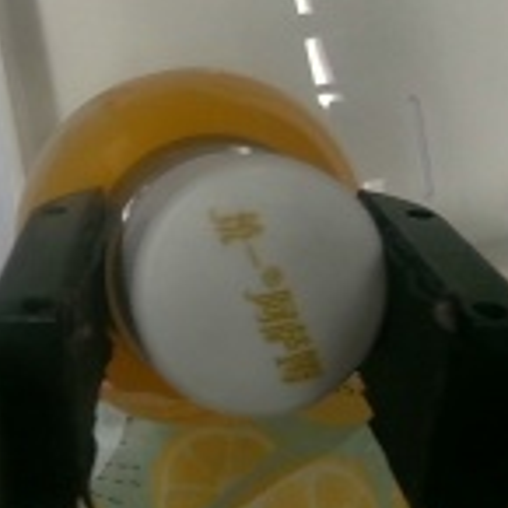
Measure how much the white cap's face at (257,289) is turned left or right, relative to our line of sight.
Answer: 11 deg right
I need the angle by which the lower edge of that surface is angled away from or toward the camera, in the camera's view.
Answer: 4 deg away from the camera
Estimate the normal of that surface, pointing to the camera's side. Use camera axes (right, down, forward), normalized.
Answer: (0.19, 0.03, -0.98)
